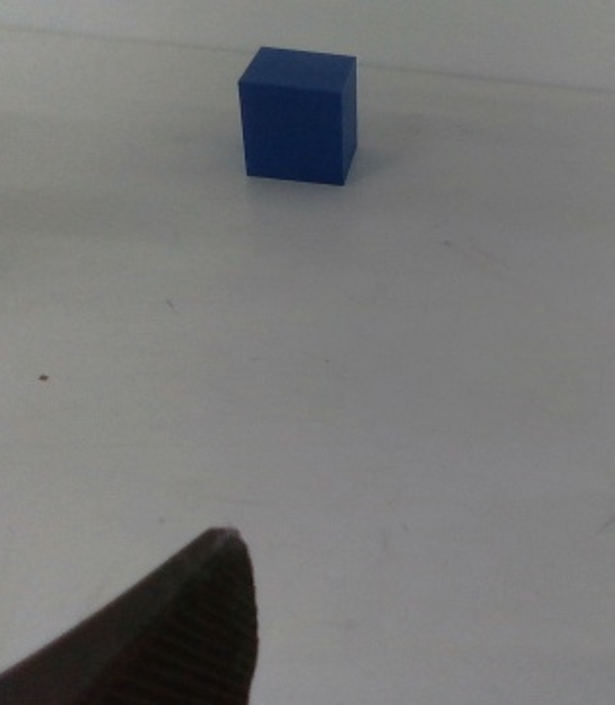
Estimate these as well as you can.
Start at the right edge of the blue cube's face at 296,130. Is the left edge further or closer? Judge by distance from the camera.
Further

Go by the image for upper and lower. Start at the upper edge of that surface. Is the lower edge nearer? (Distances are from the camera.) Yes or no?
No

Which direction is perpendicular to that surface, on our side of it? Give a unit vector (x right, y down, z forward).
x=-0.14, y=0.69, z=-0.71

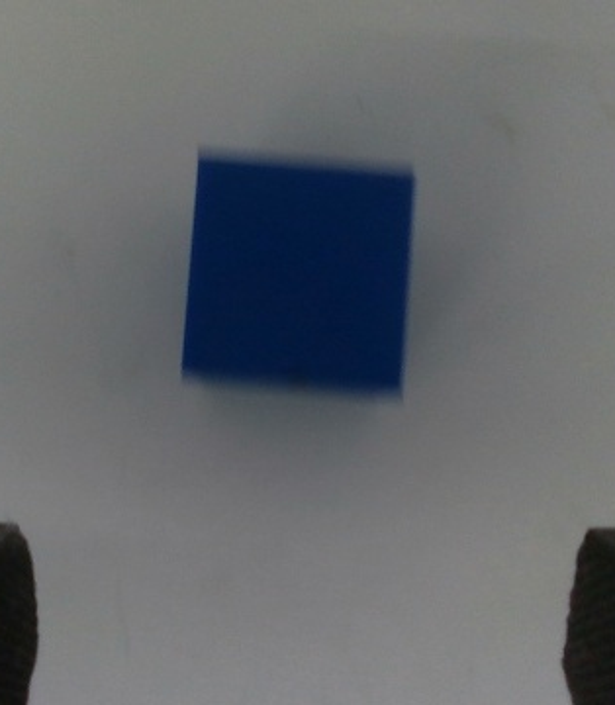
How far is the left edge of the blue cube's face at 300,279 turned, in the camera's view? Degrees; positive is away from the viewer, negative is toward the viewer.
-3

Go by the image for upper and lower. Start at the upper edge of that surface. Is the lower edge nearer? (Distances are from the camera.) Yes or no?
Yes

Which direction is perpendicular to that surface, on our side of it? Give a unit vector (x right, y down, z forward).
x=0.07, y=-0.08, z=-0.99

